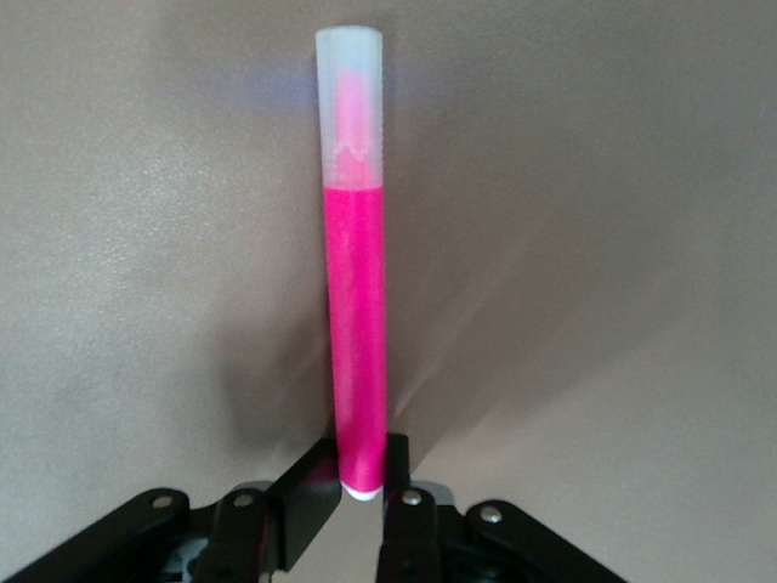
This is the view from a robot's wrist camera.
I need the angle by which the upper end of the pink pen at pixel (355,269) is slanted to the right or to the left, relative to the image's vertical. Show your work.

Ends: upper (349,27); lower (362,500)
Result: 2 degrees to the left

